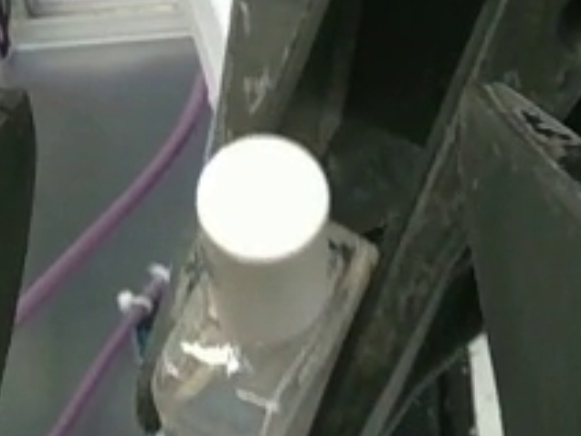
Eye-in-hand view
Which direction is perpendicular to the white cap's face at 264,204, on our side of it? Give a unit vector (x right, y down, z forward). [-0.05, -0.38, -0.92]
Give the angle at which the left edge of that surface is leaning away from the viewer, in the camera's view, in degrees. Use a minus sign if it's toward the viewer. 4
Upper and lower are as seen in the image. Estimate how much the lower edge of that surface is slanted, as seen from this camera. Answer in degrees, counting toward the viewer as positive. 23
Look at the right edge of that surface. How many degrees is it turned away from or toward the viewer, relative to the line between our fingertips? 4 deg toward the viewer
